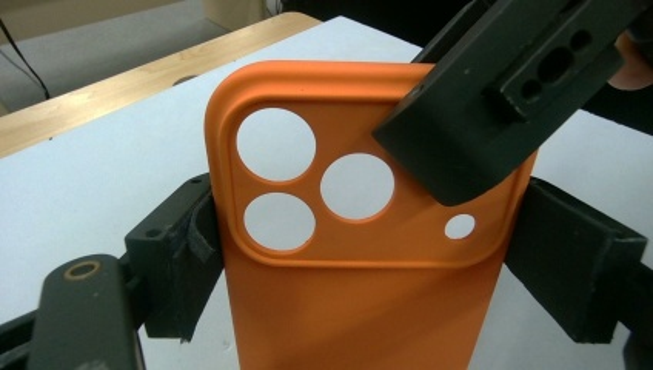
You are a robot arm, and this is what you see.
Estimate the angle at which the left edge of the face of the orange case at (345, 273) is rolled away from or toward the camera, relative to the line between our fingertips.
0°.
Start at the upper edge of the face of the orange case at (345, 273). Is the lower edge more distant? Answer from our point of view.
Yes.
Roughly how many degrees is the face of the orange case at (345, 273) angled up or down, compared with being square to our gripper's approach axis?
Down by 7°.
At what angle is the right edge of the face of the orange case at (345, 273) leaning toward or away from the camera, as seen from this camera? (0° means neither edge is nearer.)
Away by 4°.
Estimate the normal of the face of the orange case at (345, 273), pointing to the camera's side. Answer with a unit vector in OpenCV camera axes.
(0.00, 0.41, -0.91)
